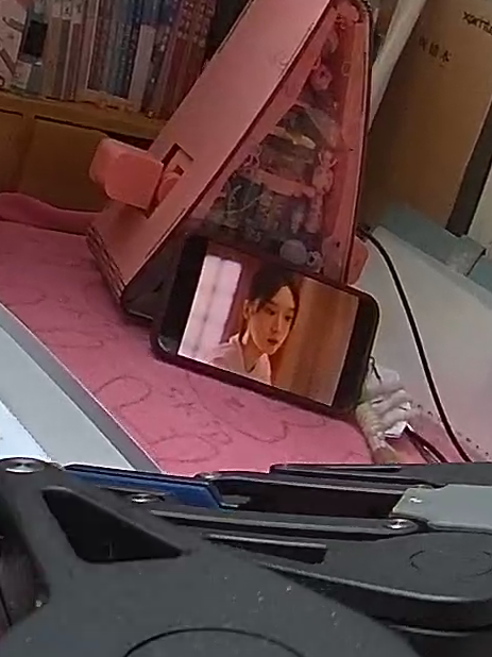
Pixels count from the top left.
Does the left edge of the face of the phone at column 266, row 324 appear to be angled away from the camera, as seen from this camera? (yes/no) no
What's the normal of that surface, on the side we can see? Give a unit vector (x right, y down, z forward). [0.42, 0.03, -0.91]
